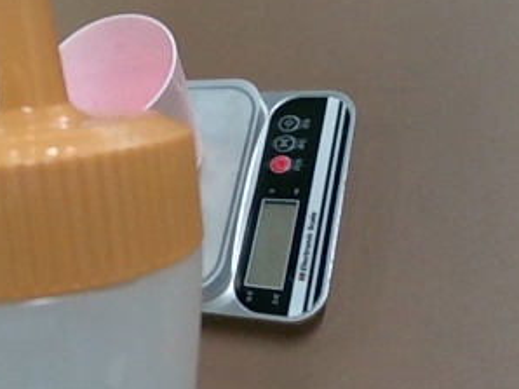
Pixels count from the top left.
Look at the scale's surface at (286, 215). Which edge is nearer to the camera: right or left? right
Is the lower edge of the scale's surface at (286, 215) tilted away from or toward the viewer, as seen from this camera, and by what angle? 28 deg toward
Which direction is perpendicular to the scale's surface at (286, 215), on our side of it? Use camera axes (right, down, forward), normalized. [-0.20, -0.49, -0.84]
